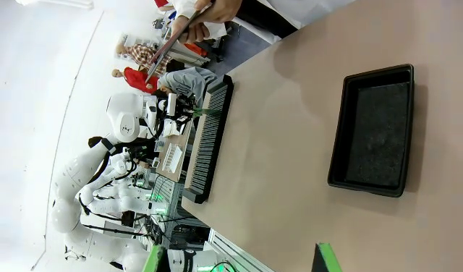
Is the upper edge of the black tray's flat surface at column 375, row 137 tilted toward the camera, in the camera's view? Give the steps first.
Normal (right, down, forward): [-0.88, -0.28, -0.38]
Result: Nope.
